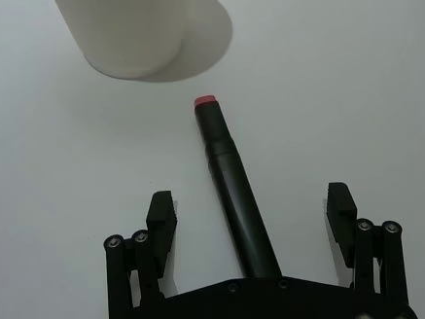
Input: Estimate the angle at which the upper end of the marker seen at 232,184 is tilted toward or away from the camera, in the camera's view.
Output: away from the camera by 22°
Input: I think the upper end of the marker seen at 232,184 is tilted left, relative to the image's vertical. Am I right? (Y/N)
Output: Y
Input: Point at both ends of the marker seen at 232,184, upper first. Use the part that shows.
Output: 203,96 and 265,282
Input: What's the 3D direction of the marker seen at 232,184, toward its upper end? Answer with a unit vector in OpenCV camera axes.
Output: (-0.28, -0.86, 0.42)
